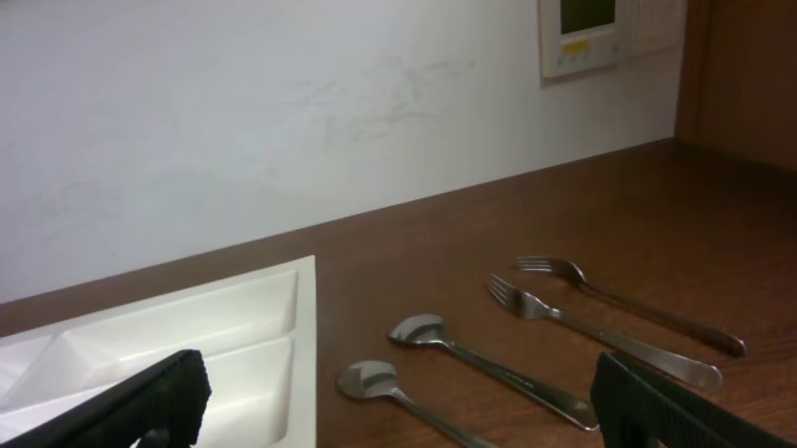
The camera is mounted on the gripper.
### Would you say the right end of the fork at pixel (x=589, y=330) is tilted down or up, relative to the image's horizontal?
down

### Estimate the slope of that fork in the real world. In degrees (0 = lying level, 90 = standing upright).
0°

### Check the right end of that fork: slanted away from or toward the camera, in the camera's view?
toward

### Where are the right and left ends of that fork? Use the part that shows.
(x=722, y=383) and (x=487, y=288)

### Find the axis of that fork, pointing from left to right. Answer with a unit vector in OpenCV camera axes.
[0.67, 0.22, -0.71]

